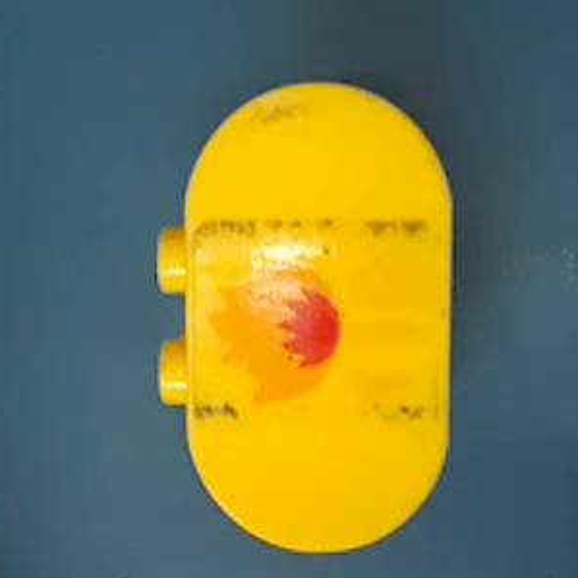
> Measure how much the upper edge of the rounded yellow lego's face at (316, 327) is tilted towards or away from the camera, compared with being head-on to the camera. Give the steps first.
Normal (right, down, forward): x=-0.11, y=0.09, z=-0.99
Result: 7° towards the camera
